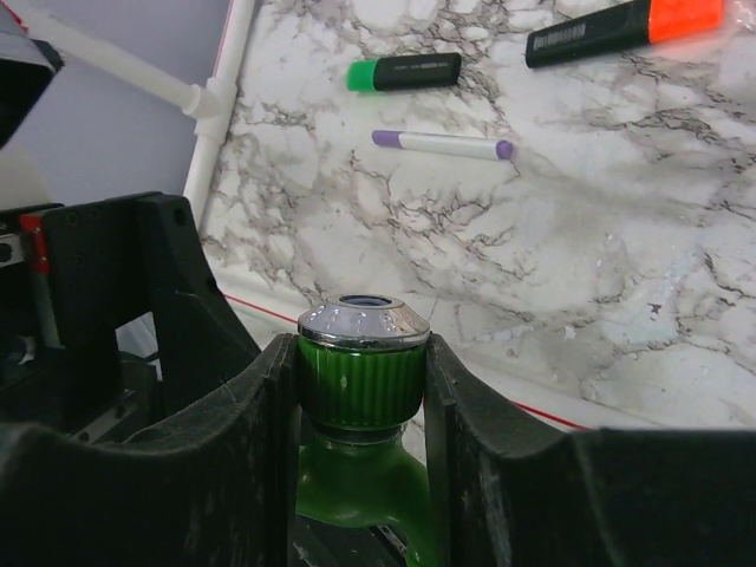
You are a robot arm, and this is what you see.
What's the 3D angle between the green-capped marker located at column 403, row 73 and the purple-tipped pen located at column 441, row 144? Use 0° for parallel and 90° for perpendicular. 6 deg.
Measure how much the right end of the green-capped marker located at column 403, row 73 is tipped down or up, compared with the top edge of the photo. 6 deg up.
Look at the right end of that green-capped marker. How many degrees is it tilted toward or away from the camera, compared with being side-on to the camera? 35 deg toward the camera.
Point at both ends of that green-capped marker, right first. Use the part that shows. column 461, row 68 and column 345, row 79
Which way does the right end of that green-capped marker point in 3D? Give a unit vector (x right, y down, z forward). [0.79, 0.18, -0.59]
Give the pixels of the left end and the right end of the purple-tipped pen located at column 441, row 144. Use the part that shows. column 371, row 137 and column 513, row 151
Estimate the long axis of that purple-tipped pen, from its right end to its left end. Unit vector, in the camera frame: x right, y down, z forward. [-0.73, -0.26, 0.63]
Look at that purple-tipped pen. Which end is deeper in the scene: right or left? The left end.
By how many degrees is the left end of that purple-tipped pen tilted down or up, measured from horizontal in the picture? 6 deg up.
